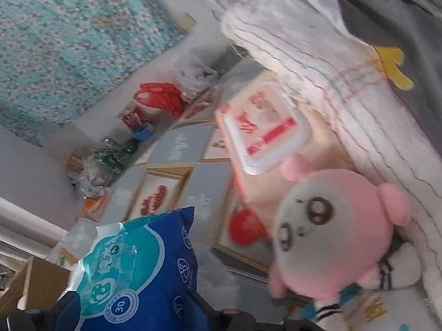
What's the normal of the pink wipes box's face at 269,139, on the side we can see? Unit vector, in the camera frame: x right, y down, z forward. x=-0.60, y=-0.48, z=-0.63
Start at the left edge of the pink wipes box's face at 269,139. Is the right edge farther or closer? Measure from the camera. closer
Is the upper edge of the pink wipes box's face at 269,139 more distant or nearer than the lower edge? more distant
